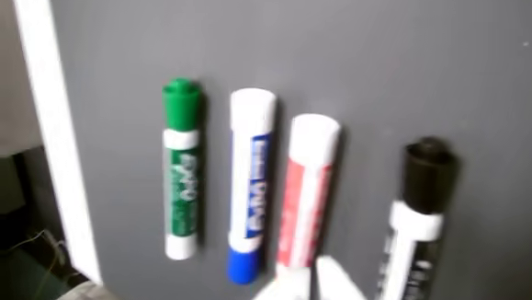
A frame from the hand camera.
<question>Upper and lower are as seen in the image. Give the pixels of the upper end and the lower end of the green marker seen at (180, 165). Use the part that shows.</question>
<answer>(180, 78) and (181, 259)</answer>
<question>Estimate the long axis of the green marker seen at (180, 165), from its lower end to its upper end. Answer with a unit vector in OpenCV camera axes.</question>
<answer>(0.08, -0.88, -0.46)</answer>
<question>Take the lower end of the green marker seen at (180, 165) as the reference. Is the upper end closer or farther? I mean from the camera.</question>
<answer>Closer.</answer>
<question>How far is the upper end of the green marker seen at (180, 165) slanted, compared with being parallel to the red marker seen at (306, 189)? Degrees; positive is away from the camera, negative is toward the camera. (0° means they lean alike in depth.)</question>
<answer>2</answer>
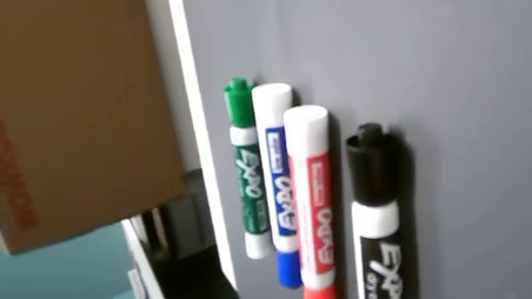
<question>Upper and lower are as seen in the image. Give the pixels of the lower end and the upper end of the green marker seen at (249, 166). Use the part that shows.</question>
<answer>(261, 258) and (237, 77)</answer>
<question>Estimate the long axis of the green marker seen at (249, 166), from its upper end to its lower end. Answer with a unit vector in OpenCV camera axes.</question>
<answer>(0.11, 0.92, 0.37)</answer>
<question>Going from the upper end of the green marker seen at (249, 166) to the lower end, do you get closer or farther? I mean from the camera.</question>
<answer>Farther.</answer>
